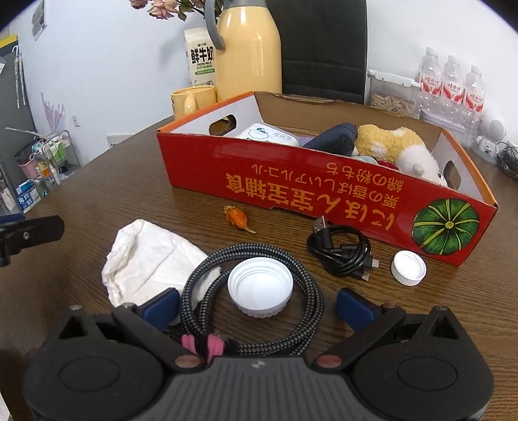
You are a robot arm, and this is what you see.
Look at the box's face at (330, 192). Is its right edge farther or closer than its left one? Closer.
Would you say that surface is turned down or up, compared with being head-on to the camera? Down.
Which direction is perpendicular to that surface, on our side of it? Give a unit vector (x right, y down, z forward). (-0.43, 0.60, -0.67)
